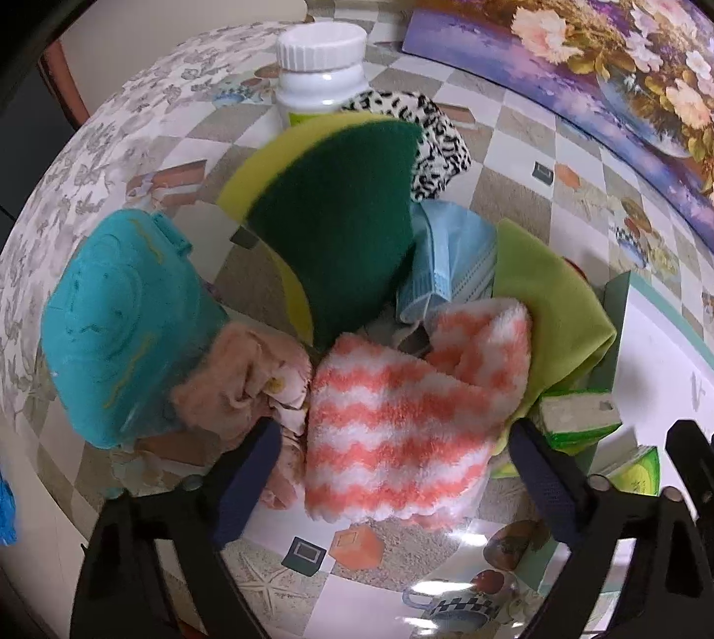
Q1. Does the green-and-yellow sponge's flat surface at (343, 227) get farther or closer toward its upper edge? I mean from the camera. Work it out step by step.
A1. Normal (right, down, forward): [0.66, 0.56, -0.51]
Result: Closer.

